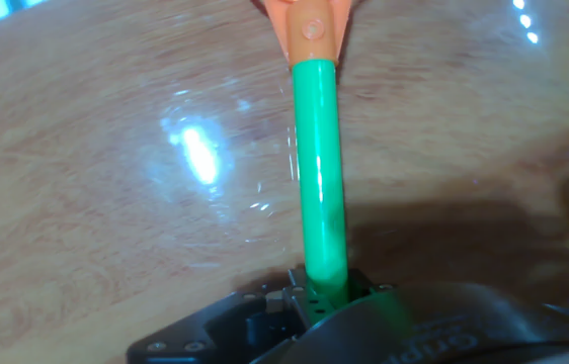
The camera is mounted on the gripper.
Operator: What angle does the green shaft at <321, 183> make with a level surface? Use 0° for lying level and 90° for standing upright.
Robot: 7 degrees
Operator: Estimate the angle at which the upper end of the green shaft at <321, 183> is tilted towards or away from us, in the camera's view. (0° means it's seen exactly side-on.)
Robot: Away from us by 6 degrees
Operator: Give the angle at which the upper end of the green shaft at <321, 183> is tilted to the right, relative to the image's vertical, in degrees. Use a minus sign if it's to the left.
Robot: -4
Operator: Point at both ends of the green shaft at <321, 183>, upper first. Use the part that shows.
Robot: <312, 59> and <331, 308>
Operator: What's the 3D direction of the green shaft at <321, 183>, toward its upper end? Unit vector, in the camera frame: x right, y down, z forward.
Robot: x=-0.07, y=-0.99, z=0.11
